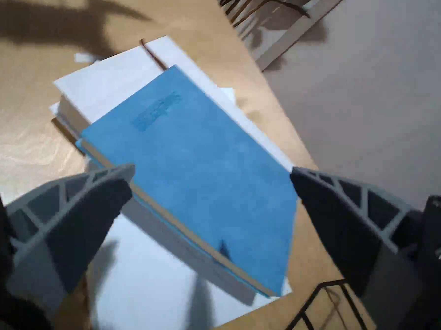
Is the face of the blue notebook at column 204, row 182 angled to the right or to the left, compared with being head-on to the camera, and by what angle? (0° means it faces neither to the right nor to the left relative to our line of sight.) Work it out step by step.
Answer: Normal (right, down, forward): [0.59, -0.38, -0.71]
Result: right by 36 degrees
